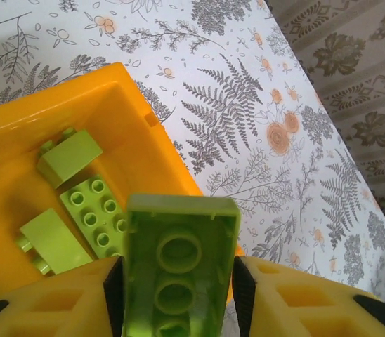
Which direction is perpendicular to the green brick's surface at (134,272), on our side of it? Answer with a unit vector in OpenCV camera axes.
x=0.13, y=0.26, z=-0.96
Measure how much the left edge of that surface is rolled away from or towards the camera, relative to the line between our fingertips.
Towards by 4 degrees
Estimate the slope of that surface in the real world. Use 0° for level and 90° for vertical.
39 degrees
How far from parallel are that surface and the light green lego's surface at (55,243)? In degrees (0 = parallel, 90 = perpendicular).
37 degrees
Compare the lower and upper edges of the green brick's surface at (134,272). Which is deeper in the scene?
Lower
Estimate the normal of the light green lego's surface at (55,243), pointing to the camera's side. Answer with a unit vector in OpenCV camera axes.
x=0.54, y=-0.20, z=-0.82
